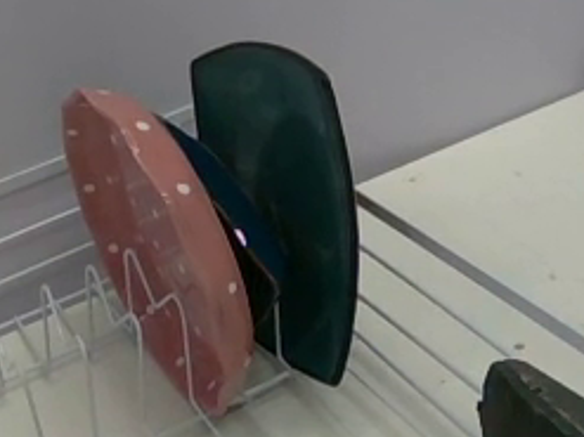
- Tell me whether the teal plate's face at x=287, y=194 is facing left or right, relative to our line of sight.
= left
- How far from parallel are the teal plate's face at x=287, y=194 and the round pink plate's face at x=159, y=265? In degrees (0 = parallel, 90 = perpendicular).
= 9°
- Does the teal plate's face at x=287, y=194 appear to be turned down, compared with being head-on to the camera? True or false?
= true
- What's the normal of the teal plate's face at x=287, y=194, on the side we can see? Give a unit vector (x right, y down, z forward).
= (-0.89, 0.18, -0.42)
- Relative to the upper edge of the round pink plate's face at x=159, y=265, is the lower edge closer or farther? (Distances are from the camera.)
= farther
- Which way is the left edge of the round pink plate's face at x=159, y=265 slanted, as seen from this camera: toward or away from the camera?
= away
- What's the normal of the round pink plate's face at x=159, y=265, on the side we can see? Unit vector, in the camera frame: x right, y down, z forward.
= (-0.85, 0.34, -0.40)
